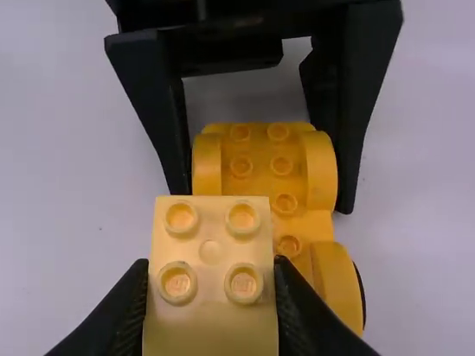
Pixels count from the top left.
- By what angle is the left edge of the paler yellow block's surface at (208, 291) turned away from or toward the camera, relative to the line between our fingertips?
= away by 3°
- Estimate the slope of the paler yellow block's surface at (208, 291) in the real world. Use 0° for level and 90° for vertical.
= 4°
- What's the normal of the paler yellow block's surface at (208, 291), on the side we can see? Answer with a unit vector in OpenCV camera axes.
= x=0.02, y=-0.35, z=-0.94
